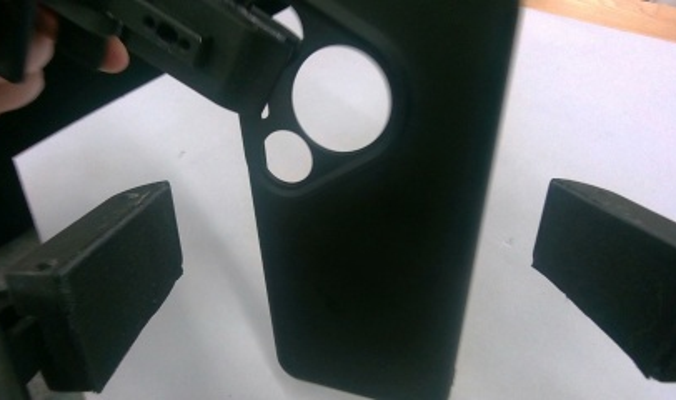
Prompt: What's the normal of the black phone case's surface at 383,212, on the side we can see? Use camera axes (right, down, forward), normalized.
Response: (-0.30, 0.48, -0.83)

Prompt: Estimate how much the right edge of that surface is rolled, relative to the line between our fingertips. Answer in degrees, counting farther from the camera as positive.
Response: -18

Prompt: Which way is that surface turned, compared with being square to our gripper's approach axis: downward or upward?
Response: Downward

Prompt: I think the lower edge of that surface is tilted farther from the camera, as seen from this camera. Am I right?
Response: Yes

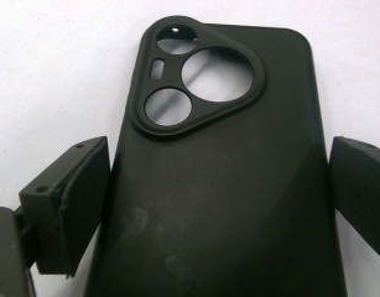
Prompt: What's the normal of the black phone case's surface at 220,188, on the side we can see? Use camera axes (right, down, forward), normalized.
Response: (-0.01, -0.42, -0.91)

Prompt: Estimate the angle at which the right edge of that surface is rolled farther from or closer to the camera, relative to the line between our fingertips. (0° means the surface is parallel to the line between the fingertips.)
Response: 0 degrees

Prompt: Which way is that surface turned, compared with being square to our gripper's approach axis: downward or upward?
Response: Upward

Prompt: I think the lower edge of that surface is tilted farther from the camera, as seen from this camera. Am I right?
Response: No

